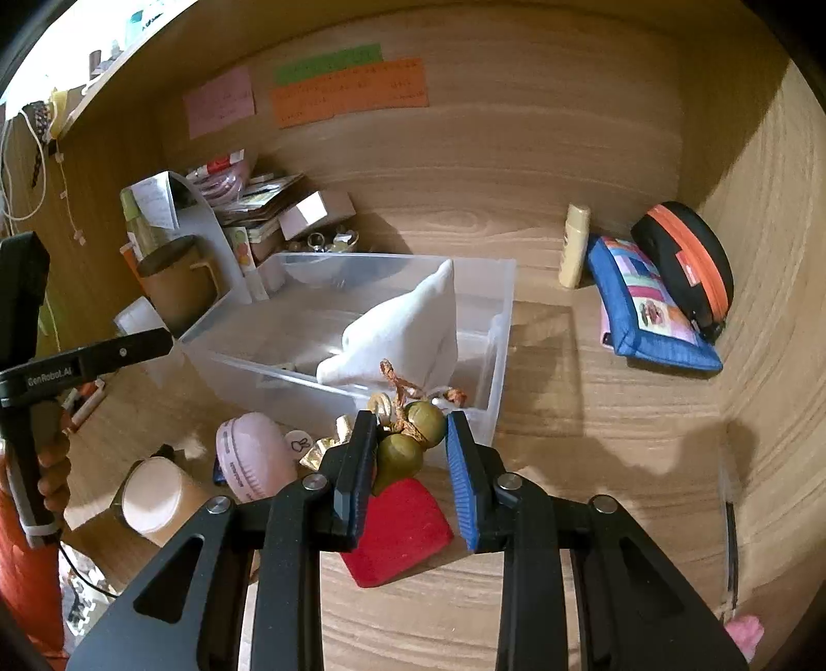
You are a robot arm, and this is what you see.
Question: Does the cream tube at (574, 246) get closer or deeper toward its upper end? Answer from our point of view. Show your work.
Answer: Ends: upper (580, 205); lower (567, 287)
Axis, lower to upper (right, down, forward): (-0.11, -0.74, -0.66)
Result: closer

